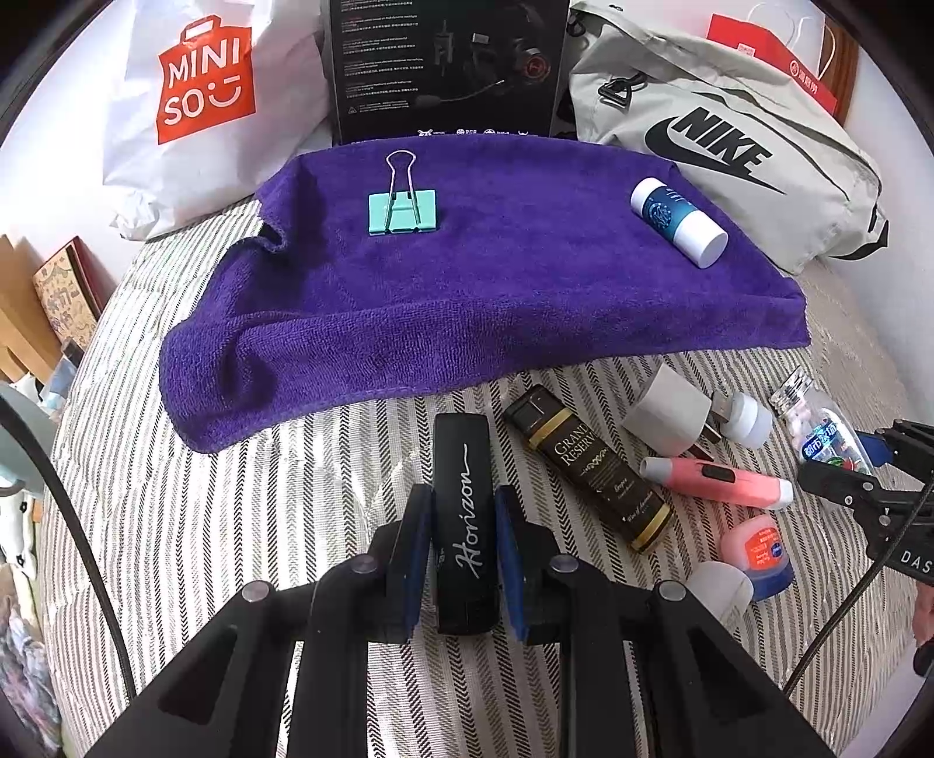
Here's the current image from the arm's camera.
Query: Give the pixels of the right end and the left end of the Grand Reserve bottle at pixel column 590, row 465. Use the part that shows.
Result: column 660, row 535 and column 518, row 396
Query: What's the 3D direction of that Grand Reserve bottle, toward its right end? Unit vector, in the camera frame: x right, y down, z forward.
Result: [0.66, 0.63, -0.40]
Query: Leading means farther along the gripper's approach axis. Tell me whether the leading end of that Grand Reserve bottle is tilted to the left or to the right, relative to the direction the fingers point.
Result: left
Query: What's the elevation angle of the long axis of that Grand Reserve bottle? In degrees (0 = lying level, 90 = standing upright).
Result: 1°
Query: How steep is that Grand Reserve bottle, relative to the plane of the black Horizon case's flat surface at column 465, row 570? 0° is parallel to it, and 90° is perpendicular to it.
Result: 3°
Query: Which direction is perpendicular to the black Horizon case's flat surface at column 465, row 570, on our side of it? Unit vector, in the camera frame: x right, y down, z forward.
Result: [0.05, -0.51, -0.86]
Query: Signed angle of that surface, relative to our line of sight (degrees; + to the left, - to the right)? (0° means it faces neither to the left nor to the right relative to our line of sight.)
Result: -3
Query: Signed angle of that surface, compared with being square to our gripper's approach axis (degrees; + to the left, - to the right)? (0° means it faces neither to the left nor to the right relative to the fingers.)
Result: -2
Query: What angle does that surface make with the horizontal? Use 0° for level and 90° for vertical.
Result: 2°
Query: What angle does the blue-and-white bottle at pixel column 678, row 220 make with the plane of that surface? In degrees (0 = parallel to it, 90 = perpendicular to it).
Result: 1°
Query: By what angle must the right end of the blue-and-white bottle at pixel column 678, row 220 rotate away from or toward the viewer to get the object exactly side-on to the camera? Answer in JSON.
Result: {"turn": "away", "degrees": 25}
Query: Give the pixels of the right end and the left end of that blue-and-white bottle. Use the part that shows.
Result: column 719, row 258 and column 635, row 186
